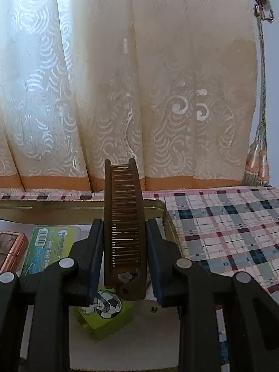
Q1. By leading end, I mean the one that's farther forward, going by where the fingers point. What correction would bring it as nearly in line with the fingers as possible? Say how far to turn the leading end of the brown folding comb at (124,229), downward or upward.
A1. Turn it downward by 34 deg

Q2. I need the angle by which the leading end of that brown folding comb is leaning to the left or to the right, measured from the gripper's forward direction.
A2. To the left by 2 deg

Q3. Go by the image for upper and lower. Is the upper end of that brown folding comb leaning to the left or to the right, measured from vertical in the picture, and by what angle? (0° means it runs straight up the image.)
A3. To the left by 2 deg

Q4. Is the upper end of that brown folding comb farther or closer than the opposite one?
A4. Farther

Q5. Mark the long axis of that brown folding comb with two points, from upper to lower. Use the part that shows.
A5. (121,158) and (126,300)

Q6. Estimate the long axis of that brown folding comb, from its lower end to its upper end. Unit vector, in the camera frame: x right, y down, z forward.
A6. [-0.08, -0.79, 0.60]

